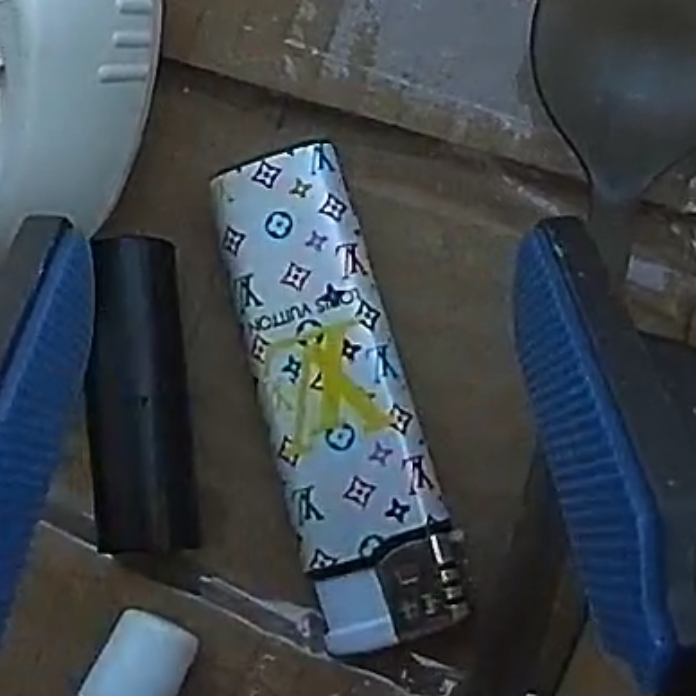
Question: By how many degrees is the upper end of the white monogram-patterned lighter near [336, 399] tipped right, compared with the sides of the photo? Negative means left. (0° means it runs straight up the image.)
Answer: -16

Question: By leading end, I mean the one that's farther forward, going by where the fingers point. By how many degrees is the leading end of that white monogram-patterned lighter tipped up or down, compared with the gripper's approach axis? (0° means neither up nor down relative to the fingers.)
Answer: up by 46°

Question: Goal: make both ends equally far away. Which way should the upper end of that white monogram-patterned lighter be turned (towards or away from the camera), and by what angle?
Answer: turn it towards the camera by 6°

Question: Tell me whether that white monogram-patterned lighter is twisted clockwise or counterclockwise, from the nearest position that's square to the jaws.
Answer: counterclockwise

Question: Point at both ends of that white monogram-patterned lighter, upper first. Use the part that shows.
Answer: [266, 155] and [409, 640]

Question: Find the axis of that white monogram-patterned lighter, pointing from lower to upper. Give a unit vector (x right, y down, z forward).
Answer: (-0.28, -0.95, 0.14)

